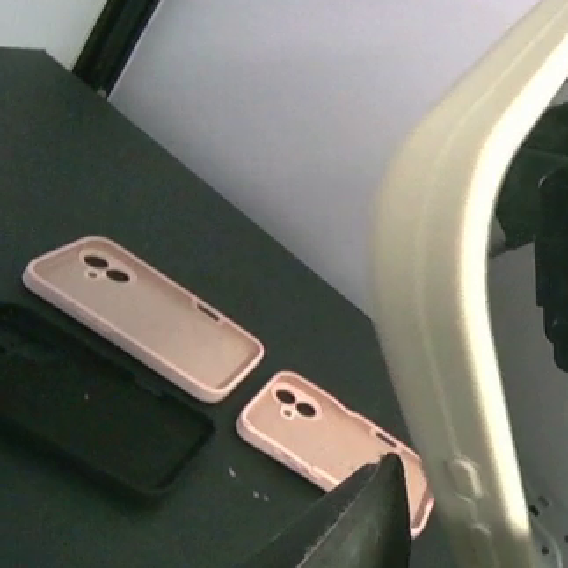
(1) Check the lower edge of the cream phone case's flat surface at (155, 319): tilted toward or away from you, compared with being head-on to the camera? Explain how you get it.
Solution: Normal (right, down, forward): [0.44, -0.73, -0.53]
Result: toward me
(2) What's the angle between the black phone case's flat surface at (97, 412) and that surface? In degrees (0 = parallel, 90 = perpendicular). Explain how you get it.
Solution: Normal (right, down, forward): [0.46, -0.71, -0.53]
Other normal: [0.44, -0.73, -0.53]
Result: 1°
